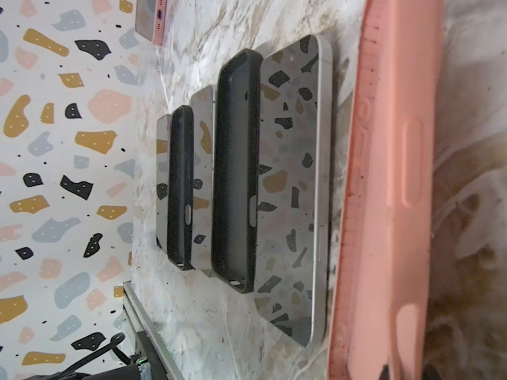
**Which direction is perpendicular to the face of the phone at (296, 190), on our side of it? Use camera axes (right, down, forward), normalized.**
(-0.86, -0.01, -0.51)

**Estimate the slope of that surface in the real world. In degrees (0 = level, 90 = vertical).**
9°

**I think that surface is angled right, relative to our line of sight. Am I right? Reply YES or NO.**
NO

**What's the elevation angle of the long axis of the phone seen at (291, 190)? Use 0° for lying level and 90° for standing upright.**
1°

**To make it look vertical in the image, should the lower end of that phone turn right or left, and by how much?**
0°

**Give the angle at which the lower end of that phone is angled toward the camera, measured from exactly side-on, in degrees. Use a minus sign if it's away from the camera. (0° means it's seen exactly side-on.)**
1

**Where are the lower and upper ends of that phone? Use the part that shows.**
(292, 347) and (291, 30)

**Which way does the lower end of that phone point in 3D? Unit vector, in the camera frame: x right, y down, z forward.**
(0.00, 1.00, -0.02)

